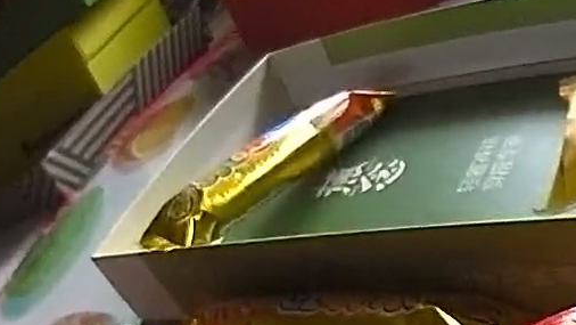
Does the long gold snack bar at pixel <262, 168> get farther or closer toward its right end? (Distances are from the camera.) Farther
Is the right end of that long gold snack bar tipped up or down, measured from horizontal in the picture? Up
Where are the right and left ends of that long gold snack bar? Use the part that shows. <385, 92> and <145, 252>
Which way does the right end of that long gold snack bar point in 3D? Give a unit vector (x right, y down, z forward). [0.72, -0.45, 0.53]
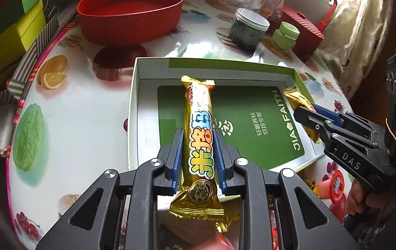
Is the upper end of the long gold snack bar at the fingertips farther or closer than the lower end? Farther
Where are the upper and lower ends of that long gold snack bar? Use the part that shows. <196, 75> and <198, 221>
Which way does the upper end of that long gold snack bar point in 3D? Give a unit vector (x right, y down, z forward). [-0.01, -0.86, 0.52]
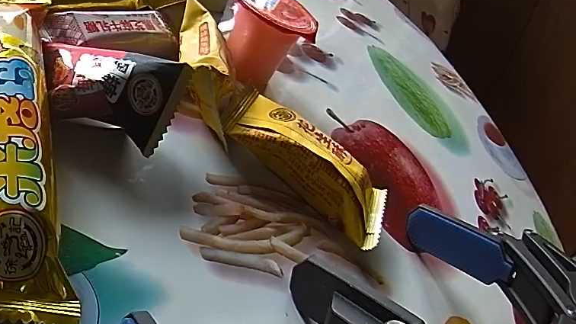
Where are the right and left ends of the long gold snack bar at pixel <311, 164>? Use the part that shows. <381, 237> and <235, 98>
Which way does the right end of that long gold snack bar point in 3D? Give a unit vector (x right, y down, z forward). [0.77, 0.64, -0.03]
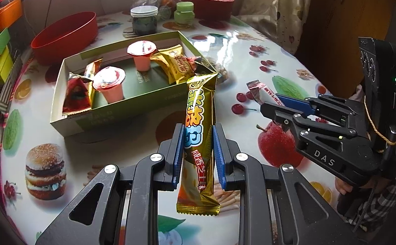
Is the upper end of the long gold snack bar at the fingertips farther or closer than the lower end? Farther
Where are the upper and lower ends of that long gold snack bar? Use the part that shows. <202, 72> and <193, 214>
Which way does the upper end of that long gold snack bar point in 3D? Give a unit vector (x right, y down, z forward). [0.06, -0.92, 0.38]
